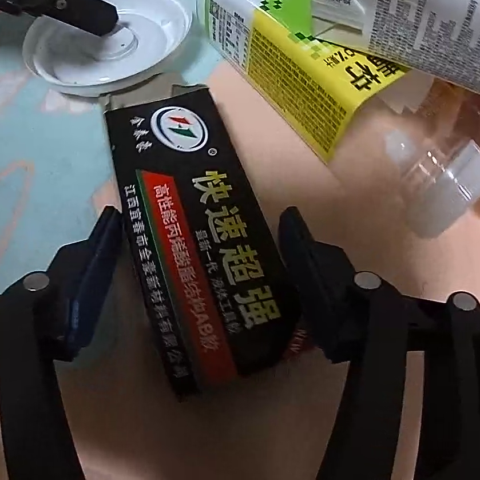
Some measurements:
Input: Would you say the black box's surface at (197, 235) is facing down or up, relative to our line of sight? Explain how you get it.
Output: Normal (right, down, forward): x=0.11, y=-0.30, z=-0.95
Result: up
